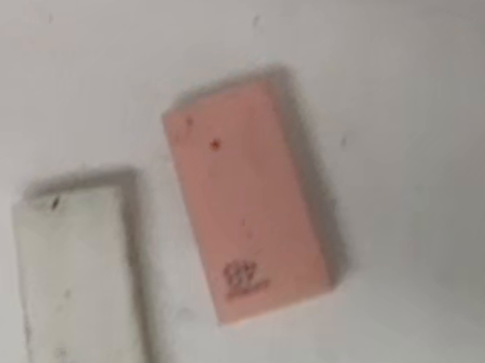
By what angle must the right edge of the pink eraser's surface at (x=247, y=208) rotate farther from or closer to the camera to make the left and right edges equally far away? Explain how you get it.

Normal (right, down, forward): (-0.06, -0.16, -0.99)
Result: Turn it 3° farther from the camera.

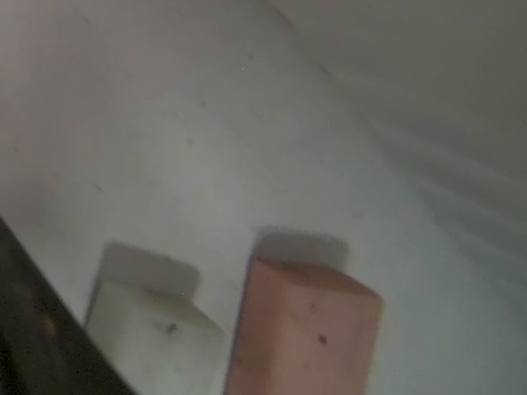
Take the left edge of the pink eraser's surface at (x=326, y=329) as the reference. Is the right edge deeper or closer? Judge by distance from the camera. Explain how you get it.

Normal (right, down, forward): (0.68, 0.35, -0.64)
Result: Deeper.

